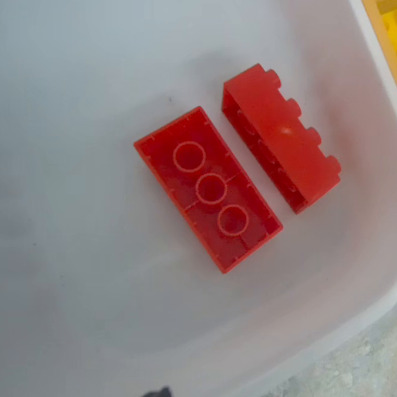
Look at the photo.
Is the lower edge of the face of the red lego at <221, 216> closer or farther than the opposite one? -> Closer
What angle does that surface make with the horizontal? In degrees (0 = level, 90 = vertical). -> 4 degrees
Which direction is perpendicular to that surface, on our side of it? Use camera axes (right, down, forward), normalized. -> (0.00, -0.22, -0.97)
